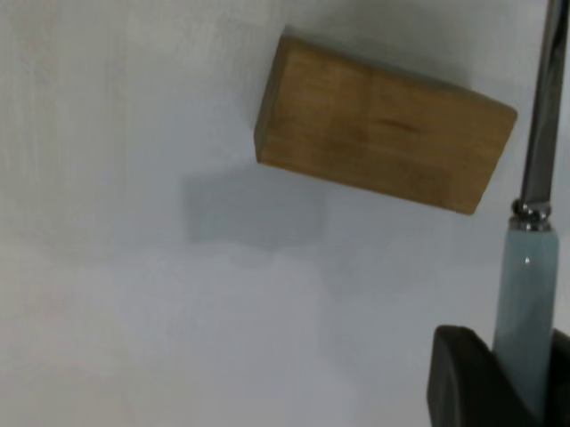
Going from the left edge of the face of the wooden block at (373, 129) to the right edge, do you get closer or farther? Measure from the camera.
Farther
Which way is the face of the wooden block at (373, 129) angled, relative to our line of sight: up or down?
Down
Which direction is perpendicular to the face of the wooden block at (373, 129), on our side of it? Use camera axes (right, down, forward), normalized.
[0.10, 0.34, -0.94]
